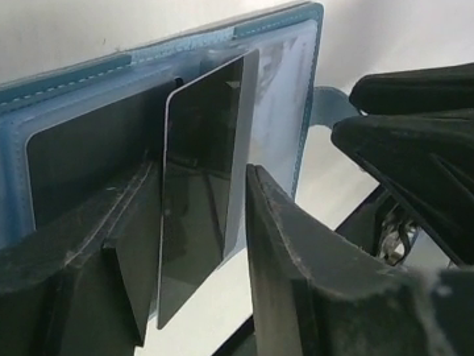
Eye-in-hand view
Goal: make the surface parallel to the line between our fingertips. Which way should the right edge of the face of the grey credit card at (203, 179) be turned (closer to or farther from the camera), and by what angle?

Turn it 55 degrees closer to the camera.

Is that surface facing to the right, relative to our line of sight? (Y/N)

Y

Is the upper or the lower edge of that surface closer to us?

Upper.

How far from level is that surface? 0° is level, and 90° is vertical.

6 degrees.

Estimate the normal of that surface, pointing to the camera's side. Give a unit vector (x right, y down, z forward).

x=0.83, y=0.36, z=-0.42

